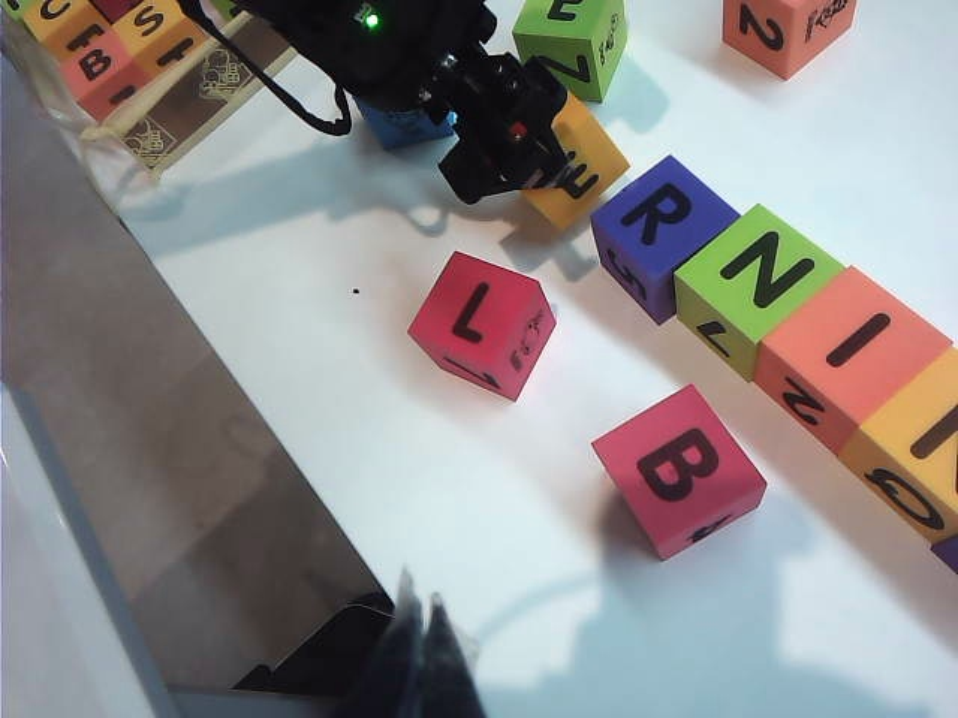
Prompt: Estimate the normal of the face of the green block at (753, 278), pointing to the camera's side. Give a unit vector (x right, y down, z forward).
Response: (-0.28, -0.37, -0.89)

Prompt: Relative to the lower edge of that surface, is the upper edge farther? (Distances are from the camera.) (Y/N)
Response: Y

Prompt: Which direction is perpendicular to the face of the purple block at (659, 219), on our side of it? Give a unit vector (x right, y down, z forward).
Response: (-0.29, -0.34, -0.90)

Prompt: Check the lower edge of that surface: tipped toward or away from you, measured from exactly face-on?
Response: toward

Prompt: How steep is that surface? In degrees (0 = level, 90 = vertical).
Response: 2°

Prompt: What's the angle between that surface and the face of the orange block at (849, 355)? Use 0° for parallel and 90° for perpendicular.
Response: 1°

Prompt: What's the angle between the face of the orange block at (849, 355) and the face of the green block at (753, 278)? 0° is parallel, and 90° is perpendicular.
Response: 0°

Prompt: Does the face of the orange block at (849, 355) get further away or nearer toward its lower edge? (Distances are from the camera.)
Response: nearer

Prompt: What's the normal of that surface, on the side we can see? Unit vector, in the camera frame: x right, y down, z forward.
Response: (-0.28, -0.36, -0.89)

